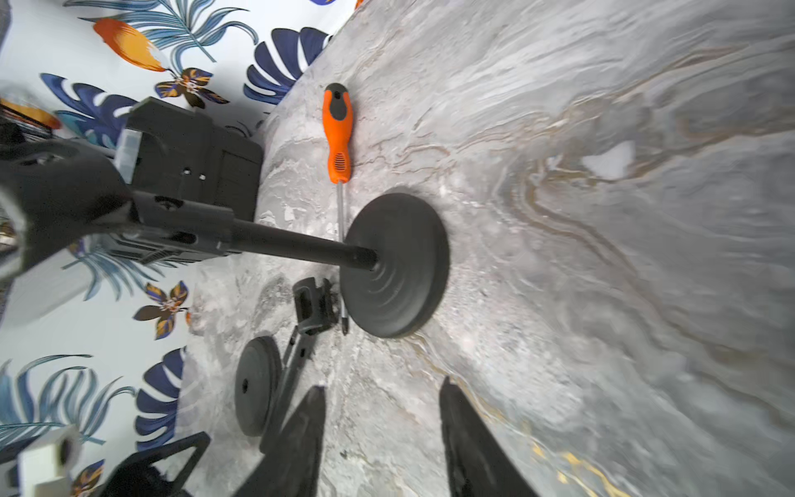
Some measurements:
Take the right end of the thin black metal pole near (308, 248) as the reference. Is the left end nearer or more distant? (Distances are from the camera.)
Nearer
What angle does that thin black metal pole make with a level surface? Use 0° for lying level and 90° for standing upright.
87°
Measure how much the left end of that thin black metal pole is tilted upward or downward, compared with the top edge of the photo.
Up by 11°
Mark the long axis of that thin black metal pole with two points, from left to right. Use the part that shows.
(230, 233) and (377, 261)
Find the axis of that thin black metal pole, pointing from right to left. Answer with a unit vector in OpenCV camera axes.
x=-0.62, y=-0.16, z=-0.77
